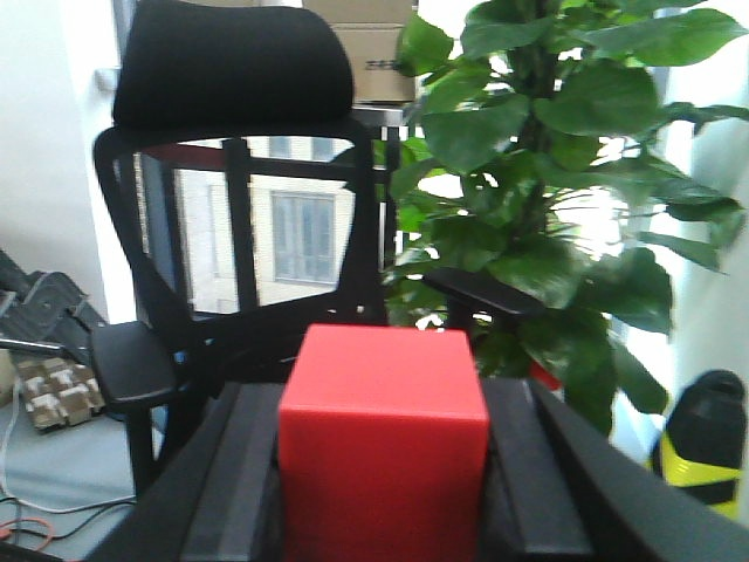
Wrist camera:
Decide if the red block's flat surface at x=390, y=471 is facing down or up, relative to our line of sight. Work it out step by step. Normal (right, down, forward): (0.00, 0.37, -0.93)
Result: down
